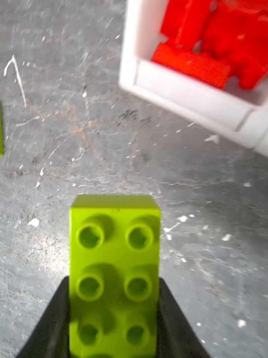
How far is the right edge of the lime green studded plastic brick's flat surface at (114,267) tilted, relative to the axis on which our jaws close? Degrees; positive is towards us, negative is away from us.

0

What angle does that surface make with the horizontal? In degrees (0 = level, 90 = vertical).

19°

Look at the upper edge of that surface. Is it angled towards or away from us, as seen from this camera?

Towards

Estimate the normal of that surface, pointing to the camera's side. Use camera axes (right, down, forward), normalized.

(0.10, 0.10, -0.99)

